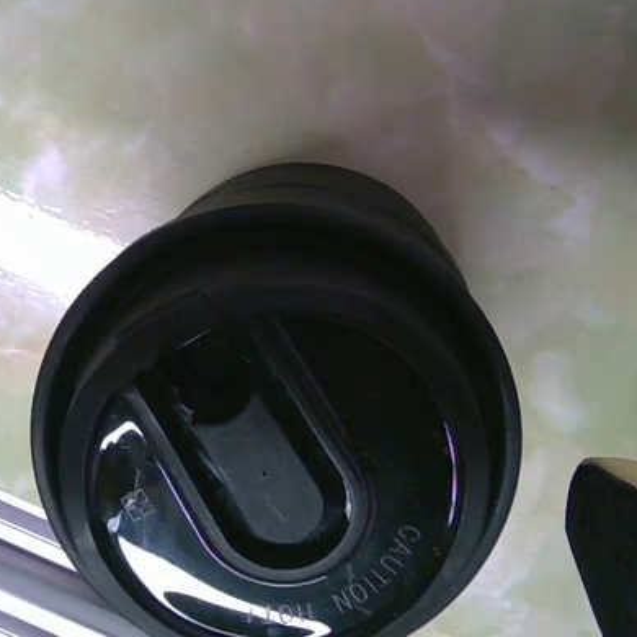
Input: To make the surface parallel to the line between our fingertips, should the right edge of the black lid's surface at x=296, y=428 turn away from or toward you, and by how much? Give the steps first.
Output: Normal (right, down, forward): [0.07, 0.30, -0.95]
Line between the fingertips: [1.00, -0.03, 0.08]
Result: Turn it away from me by 1 degree.
